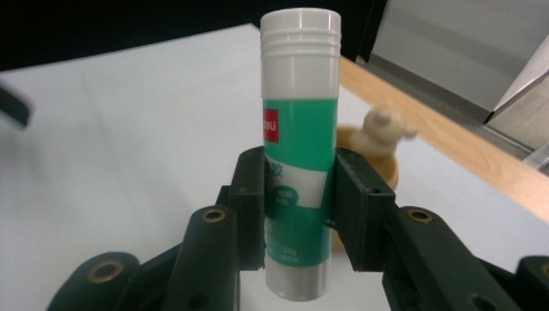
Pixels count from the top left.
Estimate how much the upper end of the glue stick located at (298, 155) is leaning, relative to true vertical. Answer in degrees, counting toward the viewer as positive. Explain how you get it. Ends: upper (302, 9); lower (295, 300)
Axis, lower to upper (right, down, forward): (0.00, -0.97, -0.24)
Up: (0.06, -0.70, -0.71)
Result: -31
